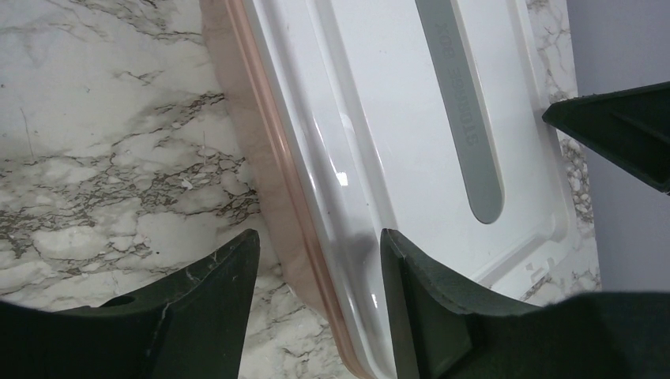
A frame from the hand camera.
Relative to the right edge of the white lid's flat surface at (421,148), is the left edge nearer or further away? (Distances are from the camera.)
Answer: nearer
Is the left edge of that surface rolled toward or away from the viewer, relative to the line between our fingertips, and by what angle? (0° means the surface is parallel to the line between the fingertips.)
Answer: toward by 30 degrees
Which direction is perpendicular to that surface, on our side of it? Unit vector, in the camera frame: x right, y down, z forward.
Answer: (0.50, -0.06, -0.86)
